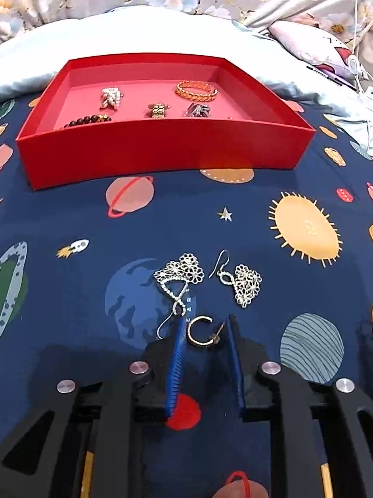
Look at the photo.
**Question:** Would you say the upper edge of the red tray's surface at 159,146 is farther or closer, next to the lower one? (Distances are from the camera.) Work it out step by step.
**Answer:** Normal (right, down, forward): [0.25, 0.84, -0.48]
Result: closer

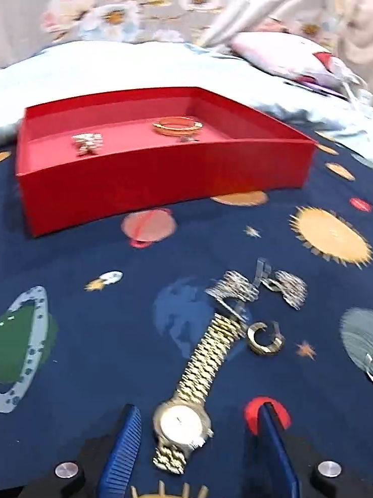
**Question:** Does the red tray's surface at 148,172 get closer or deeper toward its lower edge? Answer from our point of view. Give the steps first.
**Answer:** Normal (right, down, forward): [0.42, 0.62, -0.67]
Result: deeper

